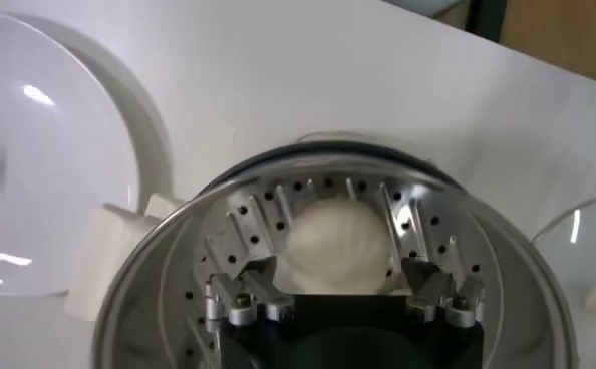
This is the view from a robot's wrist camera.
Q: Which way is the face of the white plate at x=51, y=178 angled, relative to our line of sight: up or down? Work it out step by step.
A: Normal (right, down, forward): (-0.10, 0.24, -0.97)
Result: Down
